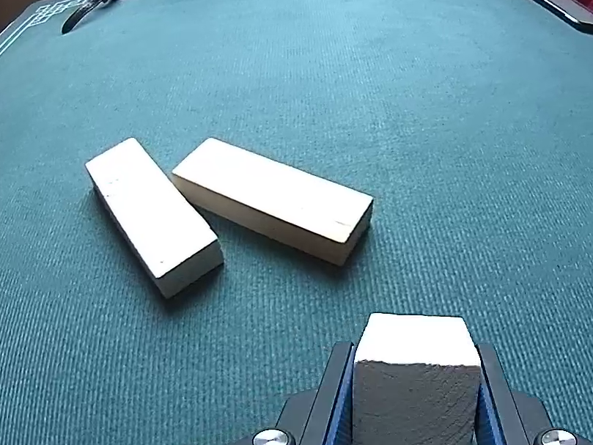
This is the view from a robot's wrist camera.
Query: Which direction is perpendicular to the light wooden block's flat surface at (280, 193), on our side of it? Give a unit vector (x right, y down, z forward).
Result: [-0.03, -0.67, -0.74]
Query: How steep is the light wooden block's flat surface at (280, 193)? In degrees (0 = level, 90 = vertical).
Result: 0 deg.
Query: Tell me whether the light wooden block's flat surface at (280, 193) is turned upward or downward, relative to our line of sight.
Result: Up.
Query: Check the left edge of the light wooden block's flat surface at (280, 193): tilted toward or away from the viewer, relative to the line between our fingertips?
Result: Toward.
